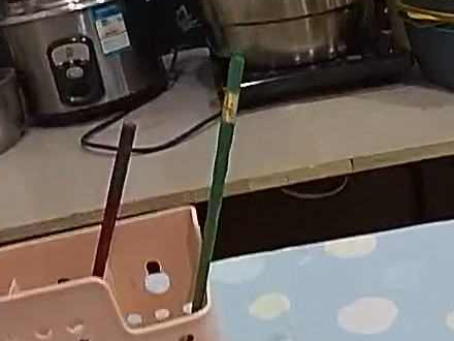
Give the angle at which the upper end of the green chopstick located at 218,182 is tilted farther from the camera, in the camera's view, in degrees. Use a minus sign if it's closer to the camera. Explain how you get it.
Ends: upper 237,53; lower 196,311
Axis, lower to upper (right, down, forward): (0.16, -0.98, -0.09)
Result: -7
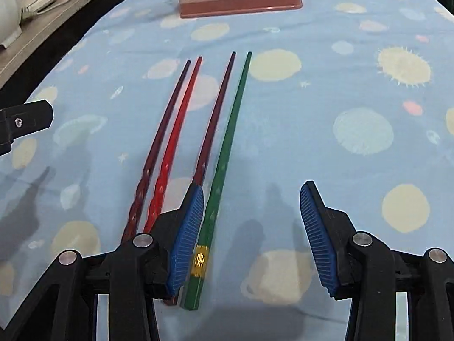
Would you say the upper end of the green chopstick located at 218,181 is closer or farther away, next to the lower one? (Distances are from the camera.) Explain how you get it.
Ends: upper 250,51; lower 189,310
Axis, lower to upper (right, down, forward): (0.19, -0.84, 0.51)
Result: Farther away.
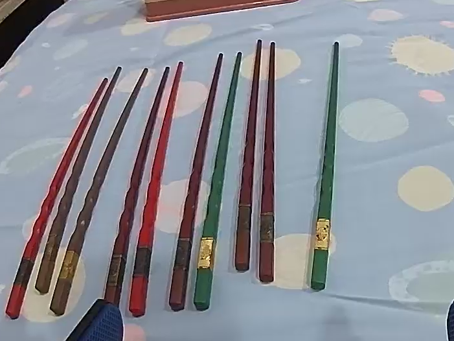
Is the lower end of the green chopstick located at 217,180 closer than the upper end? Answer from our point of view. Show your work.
Ends: lower 200,310; upper 239,52
Axis, upper to lower (right, down, forward): (-0.10, 0.71, -0.70)
Result: Yes.
